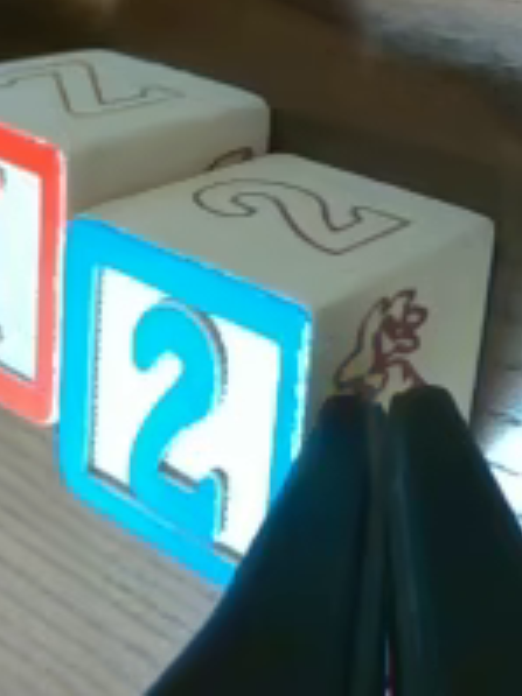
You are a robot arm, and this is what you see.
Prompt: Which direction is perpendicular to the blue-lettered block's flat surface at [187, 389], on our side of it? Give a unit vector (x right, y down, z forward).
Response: [-0.64, 0.26, -0.72]

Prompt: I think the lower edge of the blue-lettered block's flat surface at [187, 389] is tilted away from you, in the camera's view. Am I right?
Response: Yep.

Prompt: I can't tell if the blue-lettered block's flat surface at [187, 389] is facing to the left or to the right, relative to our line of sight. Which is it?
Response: To the left.

